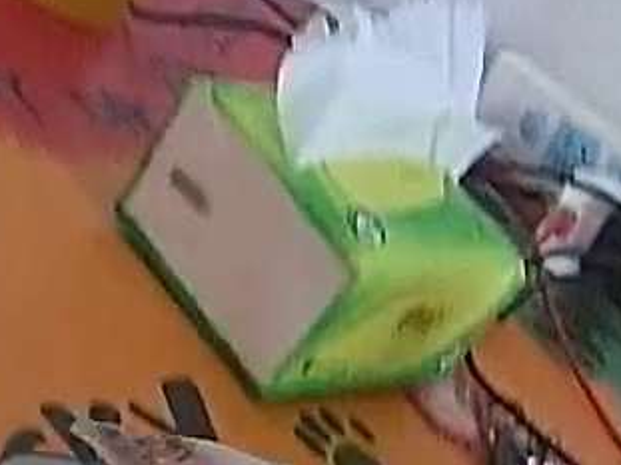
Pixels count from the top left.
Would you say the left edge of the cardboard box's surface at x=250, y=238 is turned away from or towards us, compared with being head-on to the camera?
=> Away.
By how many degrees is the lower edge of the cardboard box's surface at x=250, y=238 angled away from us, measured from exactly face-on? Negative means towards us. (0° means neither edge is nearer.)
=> -2
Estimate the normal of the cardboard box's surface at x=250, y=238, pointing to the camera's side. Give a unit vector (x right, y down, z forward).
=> (-0.55, -0.02, -0.84)
